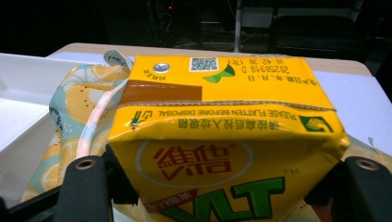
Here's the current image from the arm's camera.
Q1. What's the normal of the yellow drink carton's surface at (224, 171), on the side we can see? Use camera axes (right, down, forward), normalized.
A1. x=-0.03, y=0.61, z=-0.79

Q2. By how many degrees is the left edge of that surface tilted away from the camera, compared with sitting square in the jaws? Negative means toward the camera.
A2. 2

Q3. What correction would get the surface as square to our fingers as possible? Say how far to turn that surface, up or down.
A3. Turn it up by 19°

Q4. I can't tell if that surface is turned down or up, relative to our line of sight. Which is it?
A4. Down

